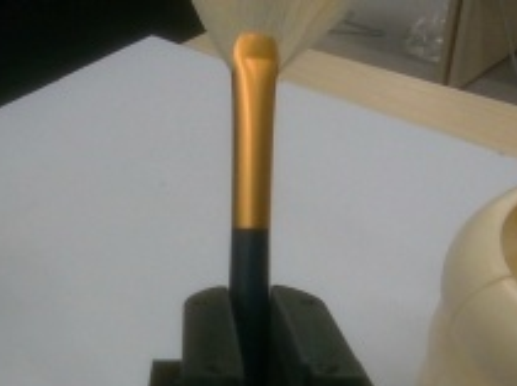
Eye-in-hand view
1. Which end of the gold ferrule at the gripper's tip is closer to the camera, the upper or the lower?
lower
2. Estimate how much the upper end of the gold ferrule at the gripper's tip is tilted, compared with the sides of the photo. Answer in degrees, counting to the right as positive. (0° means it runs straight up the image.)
1
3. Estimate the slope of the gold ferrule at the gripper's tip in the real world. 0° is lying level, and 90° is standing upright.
43°
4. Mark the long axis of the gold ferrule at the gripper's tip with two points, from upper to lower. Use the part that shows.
(255, 33) and (250, 227)
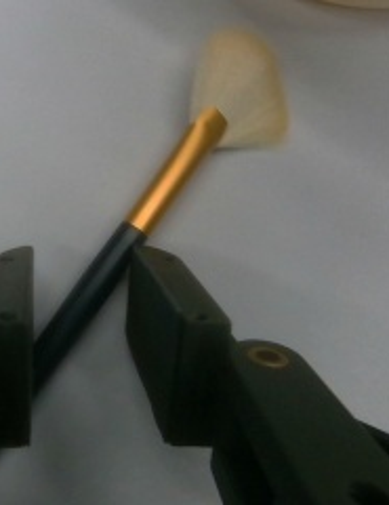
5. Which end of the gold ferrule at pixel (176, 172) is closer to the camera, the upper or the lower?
lower
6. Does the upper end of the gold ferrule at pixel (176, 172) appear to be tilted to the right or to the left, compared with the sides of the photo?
right
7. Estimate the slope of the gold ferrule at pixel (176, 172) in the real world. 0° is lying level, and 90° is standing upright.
0°
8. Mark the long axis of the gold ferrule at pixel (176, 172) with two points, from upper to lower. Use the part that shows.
(220, 112) and (135, 227)
